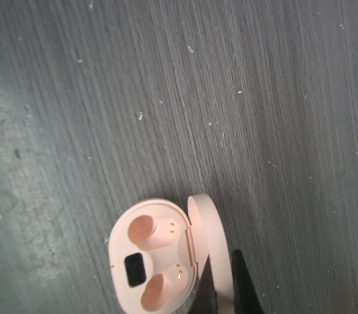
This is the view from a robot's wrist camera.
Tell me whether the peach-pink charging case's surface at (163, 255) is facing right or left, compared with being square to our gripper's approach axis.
right
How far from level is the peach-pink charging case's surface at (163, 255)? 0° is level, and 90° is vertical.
12 degrees
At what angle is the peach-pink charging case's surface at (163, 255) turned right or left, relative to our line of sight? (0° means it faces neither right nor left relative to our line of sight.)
12 degrees right
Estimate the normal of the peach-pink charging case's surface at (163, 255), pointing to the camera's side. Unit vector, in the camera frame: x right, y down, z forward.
x=0.24, y=-0.10, z=-0.97
